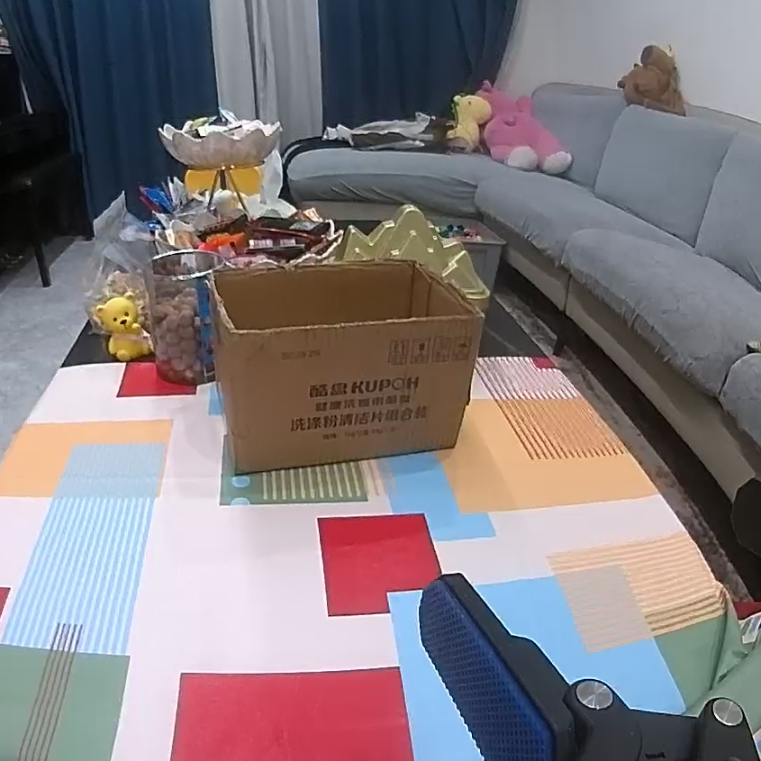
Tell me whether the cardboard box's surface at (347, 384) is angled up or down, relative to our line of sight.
Down.

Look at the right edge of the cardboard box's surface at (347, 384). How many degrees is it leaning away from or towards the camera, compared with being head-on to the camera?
Away by 20°.

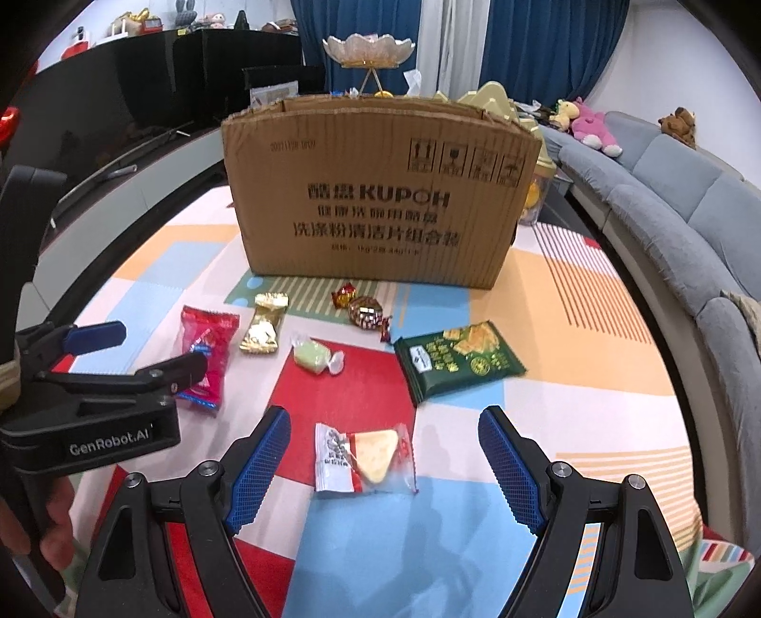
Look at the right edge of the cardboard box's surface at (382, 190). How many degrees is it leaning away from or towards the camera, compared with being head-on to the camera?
Towards by 3°.

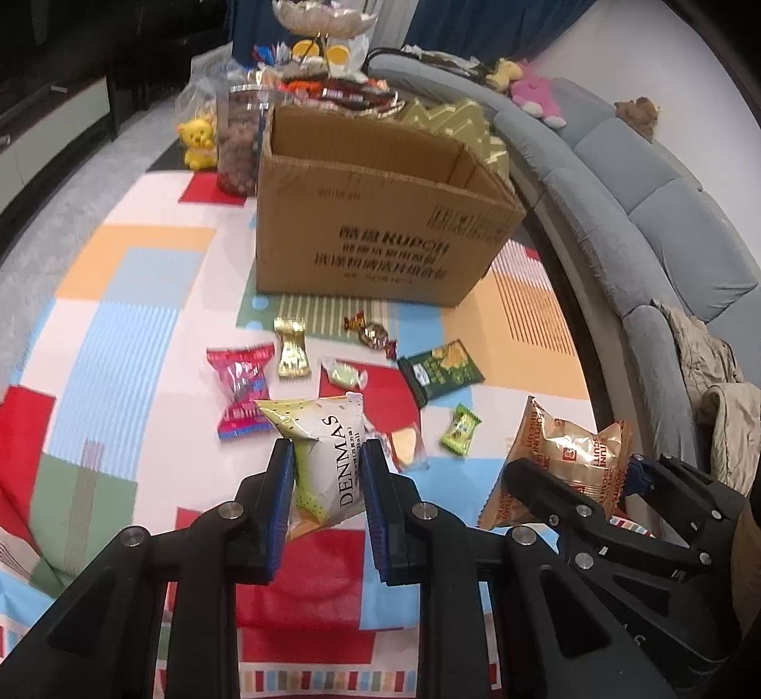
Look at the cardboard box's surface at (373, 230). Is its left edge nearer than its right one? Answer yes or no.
Yes.

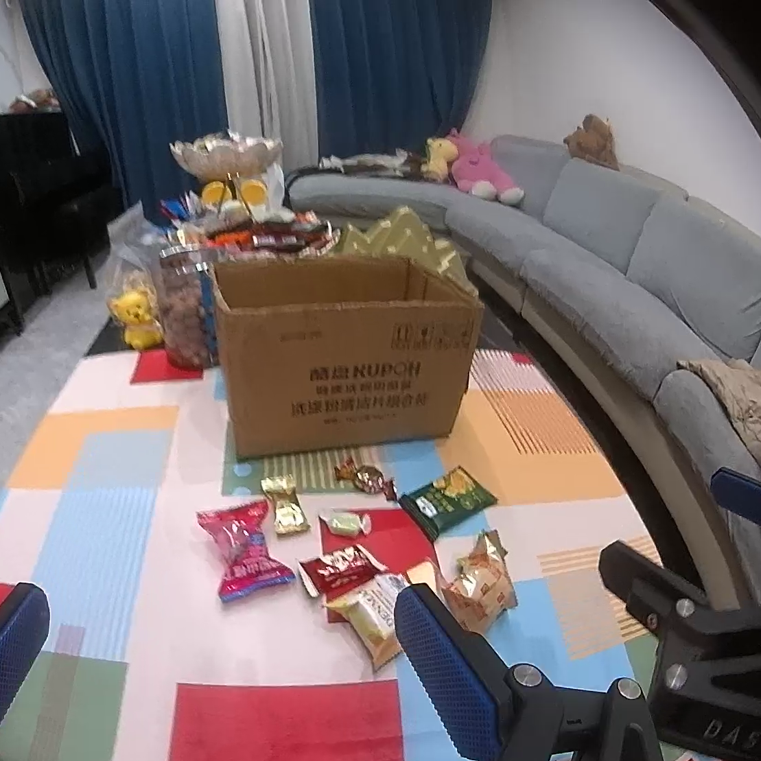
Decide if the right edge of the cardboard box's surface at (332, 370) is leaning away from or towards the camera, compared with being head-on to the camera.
Away.

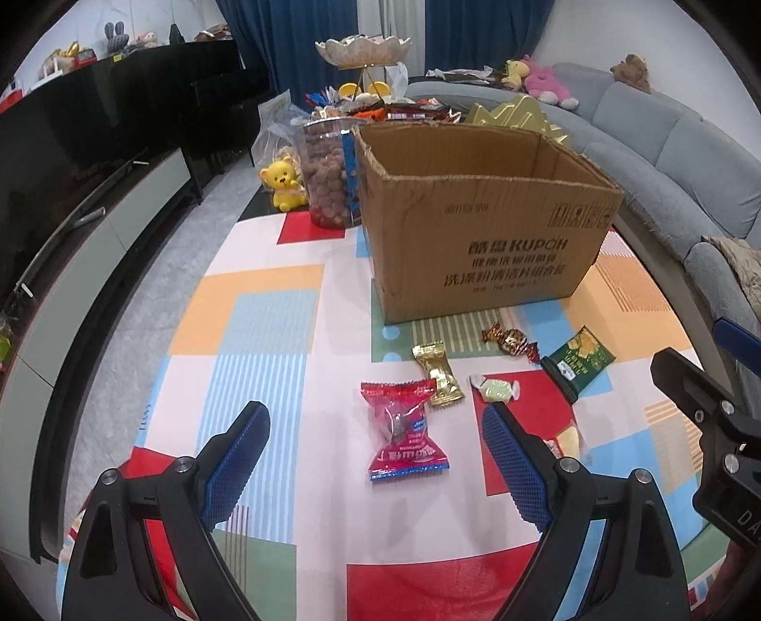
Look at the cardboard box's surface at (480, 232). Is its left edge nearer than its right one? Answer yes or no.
Yes.

